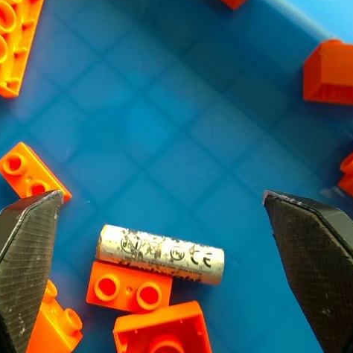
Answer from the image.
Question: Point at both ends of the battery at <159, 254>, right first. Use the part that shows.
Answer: <223, 270> and <98, 239>

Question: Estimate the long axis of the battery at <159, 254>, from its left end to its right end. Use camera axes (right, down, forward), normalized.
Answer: (0.98, 0.21, 0.02)

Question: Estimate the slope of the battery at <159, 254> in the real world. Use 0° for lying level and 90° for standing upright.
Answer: 1°

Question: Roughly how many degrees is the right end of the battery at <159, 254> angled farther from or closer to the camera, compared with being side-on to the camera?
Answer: 1° farther

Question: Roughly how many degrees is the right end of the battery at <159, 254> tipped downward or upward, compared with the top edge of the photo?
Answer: 14° down

